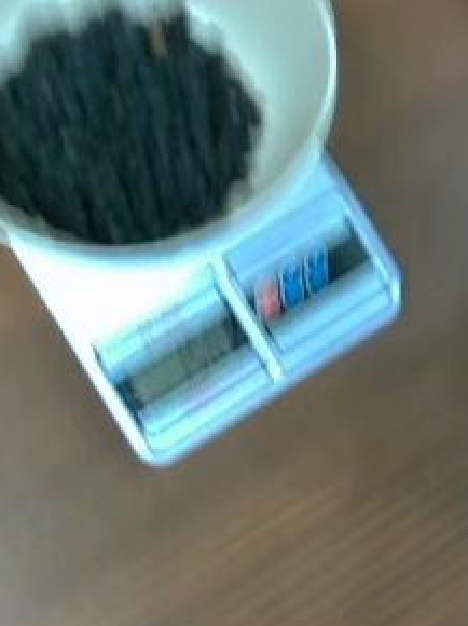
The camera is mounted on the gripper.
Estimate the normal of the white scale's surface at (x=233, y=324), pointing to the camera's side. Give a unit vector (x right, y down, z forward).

[0.17, -0.07, -0.98]

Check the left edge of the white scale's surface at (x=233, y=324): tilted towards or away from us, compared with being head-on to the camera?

Towards us

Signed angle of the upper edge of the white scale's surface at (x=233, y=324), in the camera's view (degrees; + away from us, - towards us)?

3

